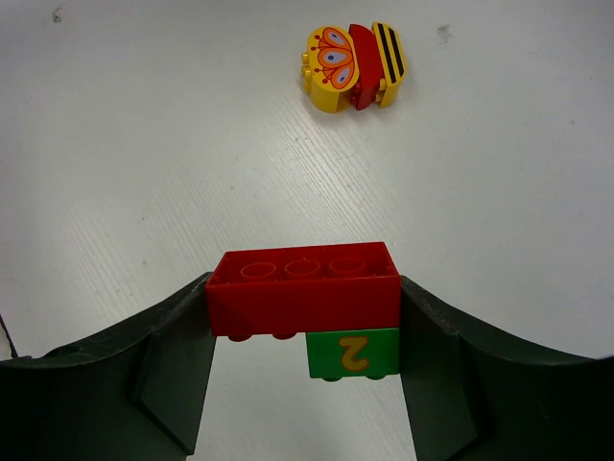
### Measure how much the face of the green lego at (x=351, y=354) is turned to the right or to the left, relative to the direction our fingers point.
4 degrees to the left

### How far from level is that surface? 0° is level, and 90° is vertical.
34 degrees

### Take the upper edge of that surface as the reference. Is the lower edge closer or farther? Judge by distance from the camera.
Farther

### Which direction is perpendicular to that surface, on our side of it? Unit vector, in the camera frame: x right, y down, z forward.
[-0.07, 0.32, -0.95]

